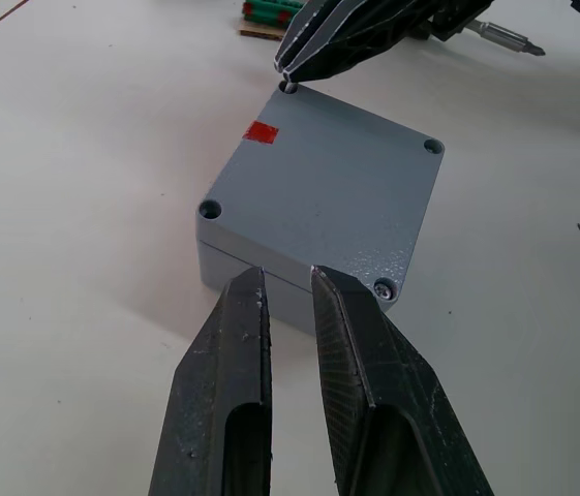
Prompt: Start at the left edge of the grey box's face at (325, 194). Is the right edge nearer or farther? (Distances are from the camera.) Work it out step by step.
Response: Normal (right, down, forward): (0.15, -0.47, -0.87)
Result: Farther

